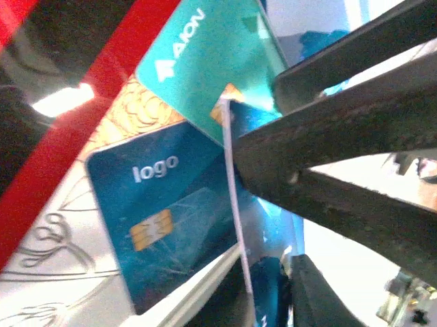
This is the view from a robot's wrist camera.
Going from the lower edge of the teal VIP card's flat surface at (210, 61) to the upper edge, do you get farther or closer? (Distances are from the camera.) Closer.
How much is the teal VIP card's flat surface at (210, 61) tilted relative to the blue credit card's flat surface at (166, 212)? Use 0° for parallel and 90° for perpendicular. 0°.
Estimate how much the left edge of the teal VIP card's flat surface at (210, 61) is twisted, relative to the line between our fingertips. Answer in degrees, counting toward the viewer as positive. 50
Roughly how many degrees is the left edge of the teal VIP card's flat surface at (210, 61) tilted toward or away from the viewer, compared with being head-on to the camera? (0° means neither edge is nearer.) Toward the viewer by 40°.
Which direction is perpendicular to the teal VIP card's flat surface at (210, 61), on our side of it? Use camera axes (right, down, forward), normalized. (0.66, 0.36, -0.66)
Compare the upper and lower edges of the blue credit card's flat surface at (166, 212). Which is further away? The lower edge.
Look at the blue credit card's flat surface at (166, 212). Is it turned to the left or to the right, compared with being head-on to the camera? To the right.
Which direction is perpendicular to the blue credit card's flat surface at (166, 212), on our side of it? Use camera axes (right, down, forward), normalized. (0.66, 0.35, -0.67)
